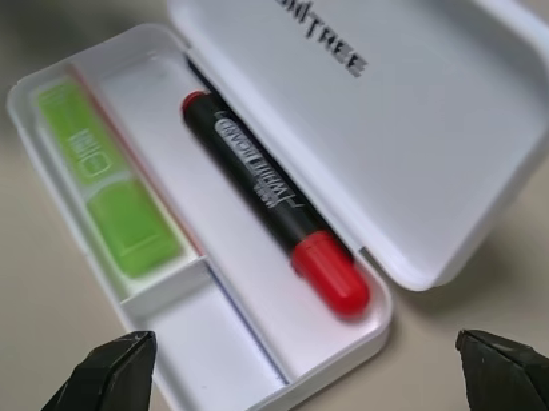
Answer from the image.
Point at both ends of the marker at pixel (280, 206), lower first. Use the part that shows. (363, 310) and (190, 94)
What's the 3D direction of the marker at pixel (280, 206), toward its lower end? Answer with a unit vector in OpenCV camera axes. (0.54, 0.67, -0.51)
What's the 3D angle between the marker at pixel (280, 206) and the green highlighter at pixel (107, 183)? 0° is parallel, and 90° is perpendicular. 3°.
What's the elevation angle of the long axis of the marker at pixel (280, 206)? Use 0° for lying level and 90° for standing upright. 1°.
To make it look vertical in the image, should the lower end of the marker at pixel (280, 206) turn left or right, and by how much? Turn it 39° left.
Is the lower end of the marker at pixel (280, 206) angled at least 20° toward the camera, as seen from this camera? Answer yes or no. Yes.
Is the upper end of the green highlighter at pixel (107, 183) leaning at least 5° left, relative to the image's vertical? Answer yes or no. Yes.
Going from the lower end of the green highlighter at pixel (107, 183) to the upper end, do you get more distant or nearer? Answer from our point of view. More distant.
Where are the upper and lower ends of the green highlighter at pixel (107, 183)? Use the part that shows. (53, 86) and (155, 269)
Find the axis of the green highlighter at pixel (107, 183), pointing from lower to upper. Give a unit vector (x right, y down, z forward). (-0.50, -0.70, 0.51)
